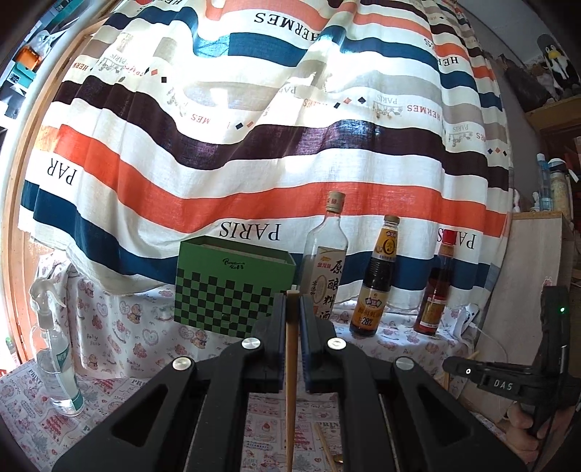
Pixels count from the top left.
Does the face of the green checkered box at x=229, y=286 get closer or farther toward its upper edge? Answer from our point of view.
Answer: closer
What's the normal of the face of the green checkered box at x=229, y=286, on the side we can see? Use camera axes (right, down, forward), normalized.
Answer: [0.08, 0.08, -0.99]
